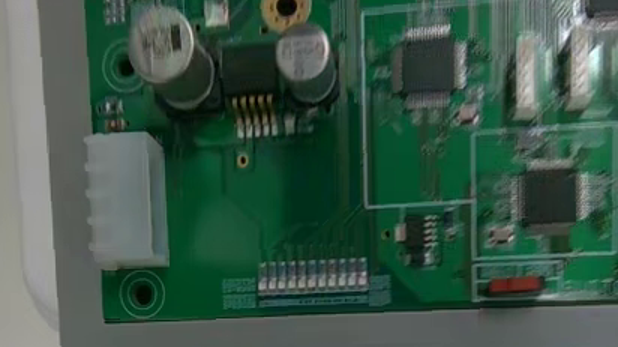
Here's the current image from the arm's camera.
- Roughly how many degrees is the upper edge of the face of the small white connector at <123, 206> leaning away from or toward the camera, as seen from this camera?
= Away from the camera by 7°
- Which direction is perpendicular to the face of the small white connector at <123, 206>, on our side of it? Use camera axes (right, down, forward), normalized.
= (-0.07, -0.19, -0.98)
